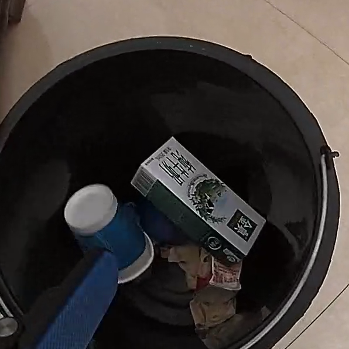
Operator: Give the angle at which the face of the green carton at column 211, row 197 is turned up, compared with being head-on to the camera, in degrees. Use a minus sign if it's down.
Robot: 28
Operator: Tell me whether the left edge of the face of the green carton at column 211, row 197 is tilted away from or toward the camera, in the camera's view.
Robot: Toward.
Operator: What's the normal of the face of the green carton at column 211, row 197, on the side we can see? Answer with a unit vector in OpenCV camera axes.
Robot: (0.38, -0.46, -0.80)
